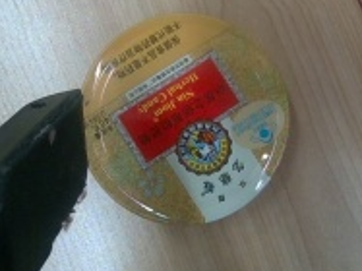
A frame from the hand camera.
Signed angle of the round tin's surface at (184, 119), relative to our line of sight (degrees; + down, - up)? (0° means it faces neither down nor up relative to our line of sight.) -2
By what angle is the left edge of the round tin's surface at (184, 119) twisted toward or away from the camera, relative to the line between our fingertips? Toward by 4 degrees
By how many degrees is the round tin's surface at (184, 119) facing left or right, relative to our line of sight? Right by 1 degree
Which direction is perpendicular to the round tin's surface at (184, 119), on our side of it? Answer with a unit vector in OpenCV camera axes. (0.01, 0.00, -1.00)
